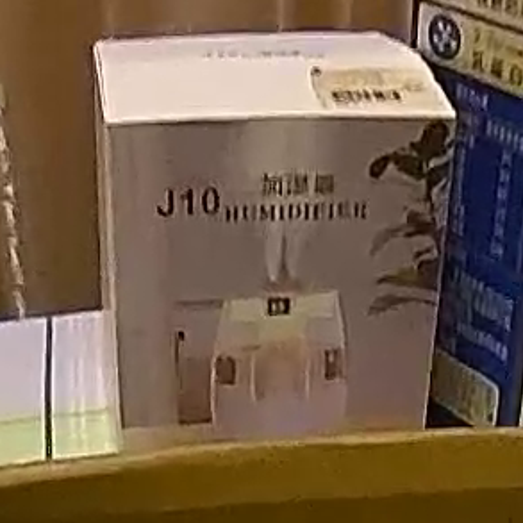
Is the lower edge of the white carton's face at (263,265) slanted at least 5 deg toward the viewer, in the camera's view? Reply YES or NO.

NO

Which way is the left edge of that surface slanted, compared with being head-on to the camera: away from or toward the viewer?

Toward

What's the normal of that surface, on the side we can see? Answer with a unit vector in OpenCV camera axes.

x=0.16, y=0.39, z=-0.91

